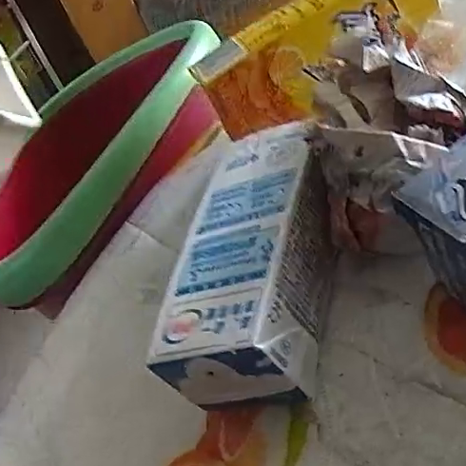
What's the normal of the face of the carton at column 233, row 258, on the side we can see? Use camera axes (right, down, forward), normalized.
[-0.54, -0.64, -0.56]
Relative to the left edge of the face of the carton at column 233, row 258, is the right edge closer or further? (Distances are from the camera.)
Closer
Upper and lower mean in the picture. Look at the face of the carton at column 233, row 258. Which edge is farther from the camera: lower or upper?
Upper
